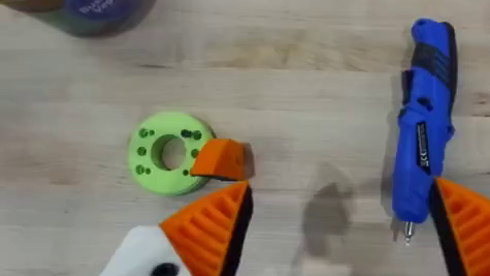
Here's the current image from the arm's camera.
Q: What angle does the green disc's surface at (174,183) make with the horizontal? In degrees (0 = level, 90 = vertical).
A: 1 degree
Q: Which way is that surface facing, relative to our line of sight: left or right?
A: Left
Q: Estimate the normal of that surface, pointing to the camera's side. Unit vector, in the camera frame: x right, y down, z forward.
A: [-0.29, -0.17, -0.94]
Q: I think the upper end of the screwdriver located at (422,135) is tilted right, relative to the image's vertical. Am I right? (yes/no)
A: Yes
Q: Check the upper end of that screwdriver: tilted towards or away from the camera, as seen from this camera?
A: Away from the camera
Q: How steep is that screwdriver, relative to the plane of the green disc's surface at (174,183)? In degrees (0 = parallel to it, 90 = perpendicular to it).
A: 3 degrees
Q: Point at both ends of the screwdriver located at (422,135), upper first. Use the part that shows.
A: (441,19) and (404,244)
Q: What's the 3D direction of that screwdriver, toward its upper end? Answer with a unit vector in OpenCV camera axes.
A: [0.22, -0.96, 0.17]
